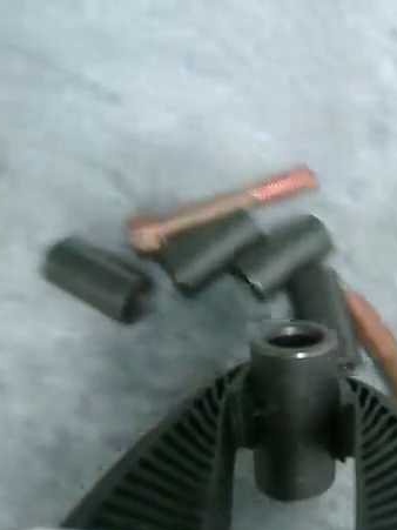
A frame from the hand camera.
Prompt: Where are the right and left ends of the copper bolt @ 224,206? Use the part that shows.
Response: 315,173 and 130,239

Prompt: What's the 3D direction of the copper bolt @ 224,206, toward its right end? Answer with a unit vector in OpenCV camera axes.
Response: [0.91, -0.37, 0.17]

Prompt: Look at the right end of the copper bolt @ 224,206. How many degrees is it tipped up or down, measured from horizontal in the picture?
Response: up by 20 degrees

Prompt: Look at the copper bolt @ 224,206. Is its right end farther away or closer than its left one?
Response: farther away

